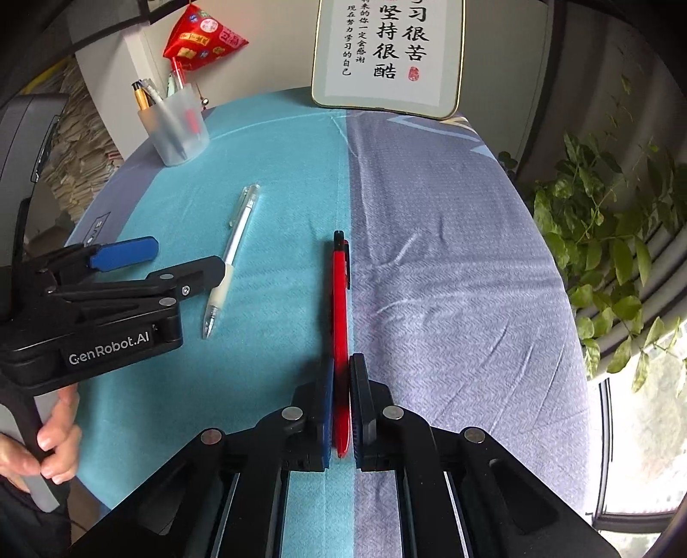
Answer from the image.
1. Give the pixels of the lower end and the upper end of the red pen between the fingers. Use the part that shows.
(342, 457) and (339, 230)
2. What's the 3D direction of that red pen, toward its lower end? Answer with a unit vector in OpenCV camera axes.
x=0.02, y=0.81, z=-0.58
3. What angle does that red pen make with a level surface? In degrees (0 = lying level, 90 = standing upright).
2°
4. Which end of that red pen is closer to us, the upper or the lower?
lower
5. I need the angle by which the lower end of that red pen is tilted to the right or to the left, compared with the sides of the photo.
1° right
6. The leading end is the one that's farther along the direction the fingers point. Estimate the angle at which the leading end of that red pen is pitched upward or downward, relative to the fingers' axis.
43° up
